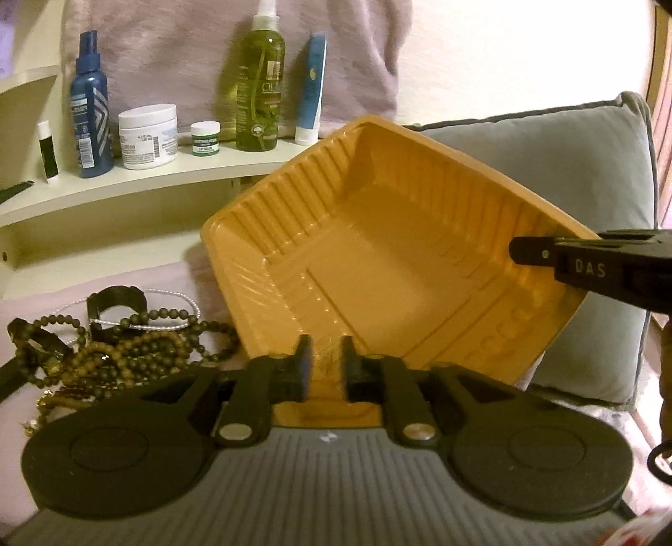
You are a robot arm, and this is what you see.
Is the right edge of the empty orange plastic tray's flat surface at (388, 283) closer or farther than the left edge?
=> Closer
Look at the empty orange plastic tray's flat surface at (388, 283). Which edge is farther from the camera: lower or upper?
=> Upper
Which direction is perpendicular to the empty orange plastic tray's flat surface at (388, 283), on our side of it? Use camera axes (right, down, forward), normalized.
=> (-0.33, -0.56, -0.76)
